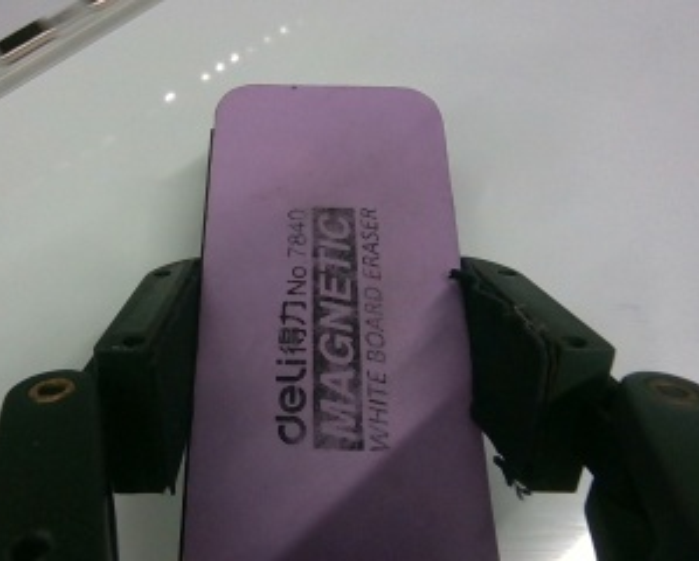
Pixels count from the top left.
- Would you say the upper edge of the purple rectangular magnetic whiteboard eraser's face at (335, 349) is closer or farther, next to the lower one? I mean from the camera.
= farther
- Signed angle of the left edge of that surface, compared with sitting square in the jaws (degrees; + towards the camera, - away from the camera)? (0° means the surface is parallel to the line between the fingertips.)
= 1
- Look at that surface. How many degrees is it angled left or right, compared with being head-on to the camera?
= 7 degrees right
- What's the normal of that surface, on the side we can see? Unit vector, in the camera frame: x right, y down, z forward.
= x=0.15, y=-0.36, z=-0.92
